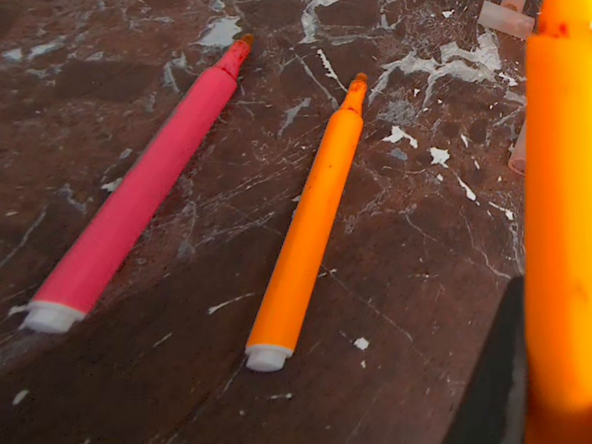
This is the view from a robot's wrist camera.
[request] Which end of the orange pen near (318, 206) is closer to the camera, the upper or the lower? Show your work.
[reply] Ends: upper (363, 74); lower (262, 371)
Axis, lower to upper (right, down, forward): x=0.26, y=-0.90, z=0.34
Result: Lower
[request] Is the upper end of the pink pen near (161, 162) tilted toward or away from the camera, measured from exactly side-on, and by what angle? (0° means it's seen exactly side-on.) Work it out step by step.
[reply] Ends: upper (251, 35); lower (42, 332)
Axis, lower to upper (right, down, forward): x=0.34, y=-0.88, z=0.32
Result: 21 degrees away
